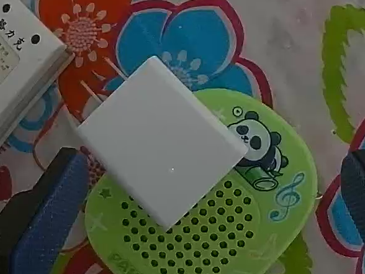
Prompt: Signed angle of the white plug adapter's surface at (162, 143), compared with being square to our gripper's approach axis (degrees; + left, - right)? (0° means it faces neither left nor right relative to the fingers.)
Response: 2

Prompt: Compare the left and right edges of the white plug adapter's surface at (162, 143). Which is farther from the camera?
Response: Left.

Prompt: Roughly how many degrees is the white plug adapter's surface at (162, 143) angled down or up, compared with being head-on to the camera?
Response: 3° up.

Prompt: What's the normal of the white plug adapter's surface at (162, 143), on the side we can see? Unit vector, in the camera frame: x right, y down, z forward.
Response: (-0.11, -0.06, -0.99)

